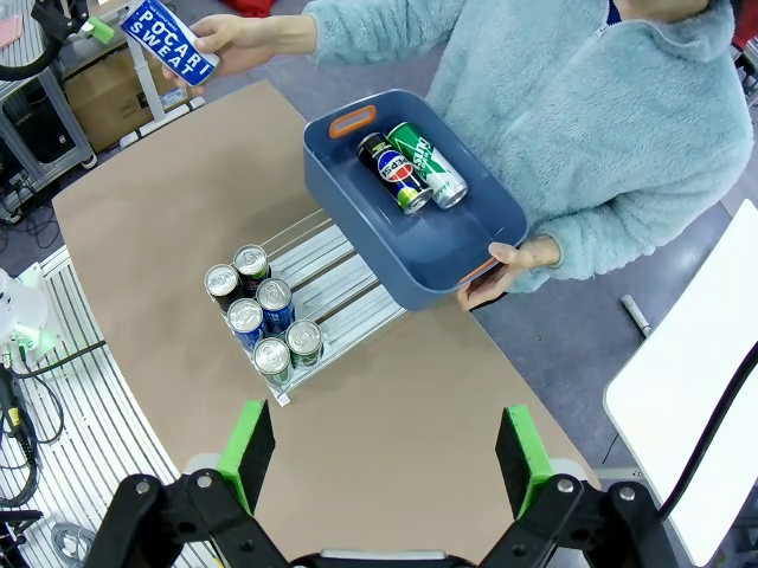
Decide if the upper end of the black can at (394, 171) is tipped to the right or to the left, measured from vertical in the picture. left
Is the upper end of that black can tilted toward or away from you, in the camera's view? away
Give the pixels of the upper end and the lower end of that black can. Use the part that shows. (365, 137) and (422, 206)
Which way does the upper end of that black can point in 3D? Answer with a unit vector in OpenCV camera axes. x=-0.57, y=-0.80, z=0.19
